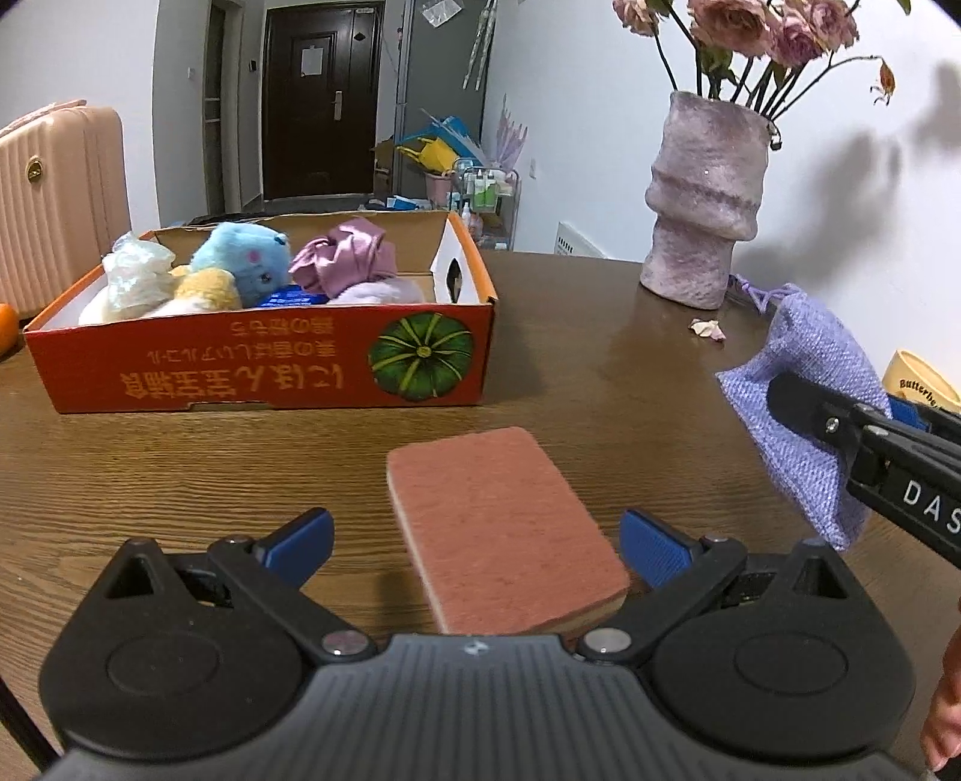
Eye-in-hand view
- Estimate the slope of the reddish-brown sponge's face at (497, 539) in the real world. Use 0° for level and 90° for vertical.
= 4°
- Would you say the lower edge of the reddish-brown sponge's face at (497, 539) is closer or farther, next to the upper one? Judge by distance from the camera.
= closer
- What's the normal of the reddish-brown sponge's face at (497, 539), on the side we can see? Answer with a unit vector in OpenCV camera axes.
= (0.03, -0.84, -0.54)
